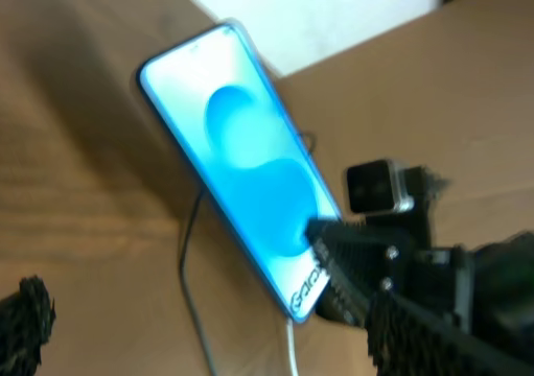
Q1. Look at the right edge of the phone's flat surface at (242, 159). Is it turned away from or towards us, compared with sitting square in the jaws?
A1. Away from us.

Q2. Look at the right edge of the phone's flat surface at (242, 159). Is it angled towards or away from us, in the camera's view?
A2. Away from us.

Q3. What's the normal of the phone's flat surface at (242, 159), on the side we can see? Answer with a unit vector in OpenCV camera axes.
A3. x=0.65, y=-0.04, z=-0.76

